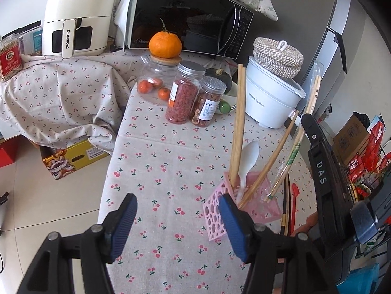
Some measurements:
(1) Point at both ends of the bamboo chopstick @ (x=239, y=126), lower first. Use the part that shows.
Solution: (x=230, y=188) and (x=241, y=64)
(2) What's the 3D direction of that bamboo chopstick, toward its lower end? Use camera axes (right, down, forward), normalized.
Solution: (0.03, 0.86, 0.52)
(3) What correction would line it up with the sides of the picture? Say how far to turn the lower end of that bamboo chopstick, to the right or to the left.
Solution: Turn it 5 degrees to the right
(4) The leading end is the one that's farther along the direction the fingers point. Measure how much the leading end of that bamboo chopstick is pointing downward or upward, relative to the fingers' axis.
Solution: 71 degrees downward
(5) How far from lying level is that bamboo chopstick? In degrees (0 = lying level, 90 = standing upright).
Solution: 65 degrees
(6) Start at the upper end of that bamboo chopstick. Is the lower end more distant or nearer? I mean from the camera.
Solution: More distant
